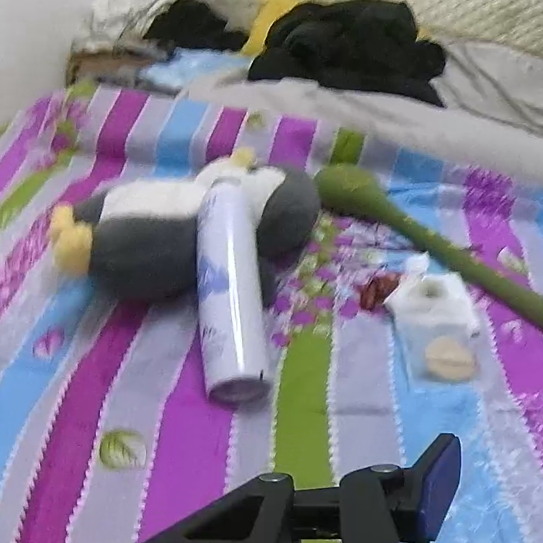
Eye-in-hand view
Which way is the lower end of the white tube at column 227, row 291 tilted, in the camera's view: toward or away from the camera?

Toward

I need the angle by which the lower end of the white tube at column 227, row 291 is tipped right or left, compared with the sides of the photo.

Right by 4°

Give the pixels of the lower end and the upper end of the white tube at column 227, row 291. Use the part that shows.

column 240, row 404 and column 225, row 179

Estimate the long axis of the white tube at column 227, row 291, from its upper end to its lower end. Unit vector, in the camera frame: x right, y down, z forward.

x=0.11, y=0.82, z=-0.56

